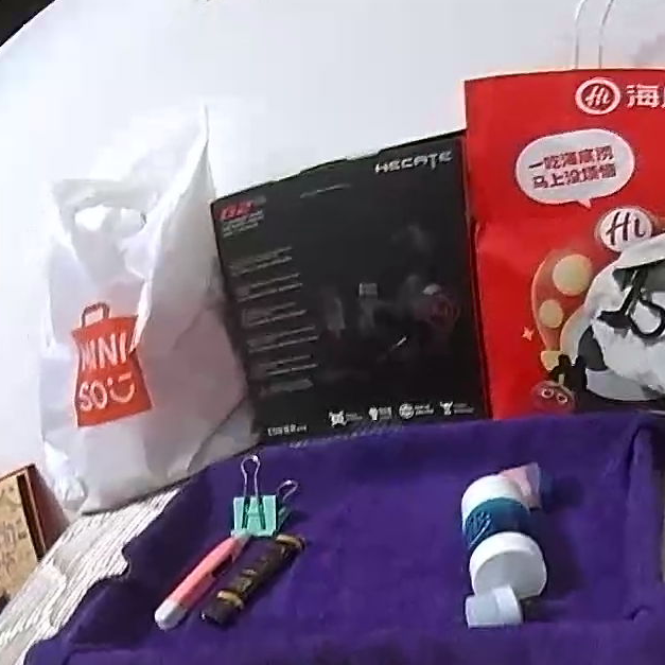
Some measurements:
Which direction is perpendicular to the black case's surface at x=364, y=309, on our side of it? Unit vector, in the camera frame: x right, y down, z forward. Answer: [-0.42, 0.28, -0.86]
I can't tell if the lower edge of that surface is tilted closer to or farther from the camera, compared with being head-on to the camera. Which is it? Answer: farther
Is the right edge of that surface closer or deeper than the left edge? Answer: closer
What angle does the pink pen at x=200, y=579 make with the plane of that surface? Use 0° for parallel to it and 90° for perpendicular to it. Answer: 76 deg
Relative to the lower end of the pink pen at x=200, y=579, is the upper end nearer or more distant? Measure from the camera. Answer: more distant
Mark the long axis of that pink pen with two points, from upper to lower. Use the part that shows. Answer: x=245, y=533 and x=158, y=626
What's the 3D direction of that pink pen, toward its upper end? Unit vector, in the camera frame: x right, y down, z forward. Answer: [0.61, -0.33, 0.72]
